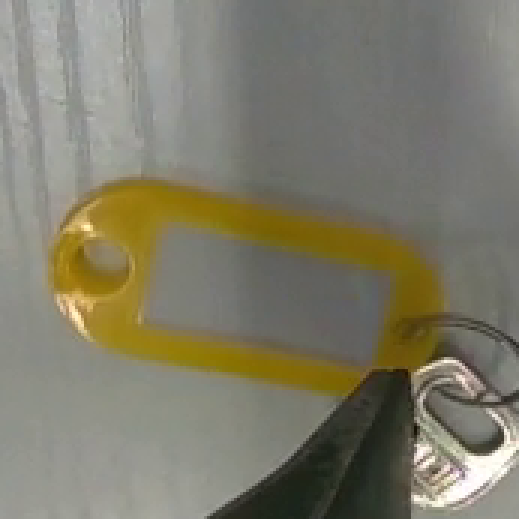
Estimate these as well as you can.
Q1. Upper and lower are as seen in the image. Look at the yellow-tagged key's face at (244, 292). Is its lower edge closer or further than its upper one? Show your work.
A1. Normal (right, down, forward): (-0.03, 0.45, -0.89)
Result: Further

